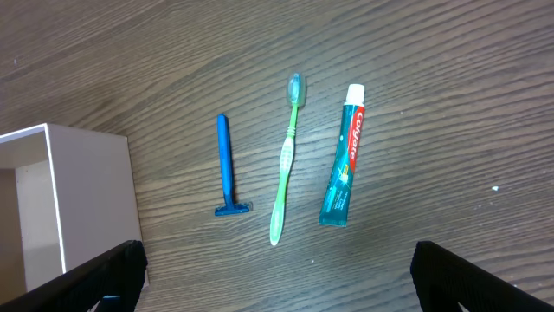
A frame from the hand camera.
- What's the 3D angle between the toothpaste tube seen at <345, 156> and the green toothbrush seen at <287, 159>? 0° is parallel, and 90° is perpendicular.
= 2 degrees
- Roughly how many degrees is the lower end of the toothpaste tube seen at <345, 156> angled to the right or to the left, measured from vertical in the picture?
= 10 degrees left
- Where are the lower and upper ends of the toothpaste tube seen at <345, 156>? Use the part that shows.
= <332, 226> and <358, 84>
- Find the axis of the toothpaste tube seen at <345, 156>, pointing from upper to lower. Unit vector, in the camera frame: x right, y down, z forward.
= [-0.17, 0.98, 0.03]
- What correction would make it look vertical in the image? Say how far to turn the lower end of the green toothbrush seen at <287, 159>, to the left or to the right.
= turn it 9 degrees right
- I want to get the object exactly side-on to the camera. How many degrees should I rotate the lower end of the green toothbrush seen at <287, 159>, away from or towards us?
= 0 degrees
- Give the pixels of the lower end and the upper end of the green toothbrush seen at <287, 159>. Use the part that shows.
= <273, 245> and <300, 73>
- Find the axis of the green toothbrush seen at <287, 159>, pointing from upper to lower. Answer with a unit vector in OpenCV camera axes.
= [-0.16, 0.99, -0.01]
